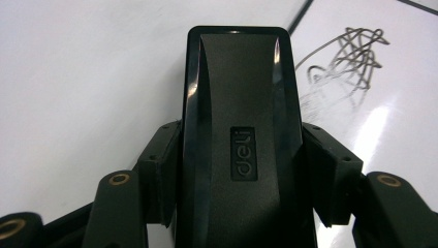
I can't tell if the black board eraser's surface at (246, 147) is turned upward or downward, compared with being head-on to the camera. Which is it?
up
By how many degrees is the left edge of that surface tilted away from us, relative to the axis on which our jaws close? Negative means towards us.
-1
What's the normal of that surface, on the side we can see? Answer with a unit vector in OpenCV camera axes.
x=0.02, y=-0.34, z=-0.94
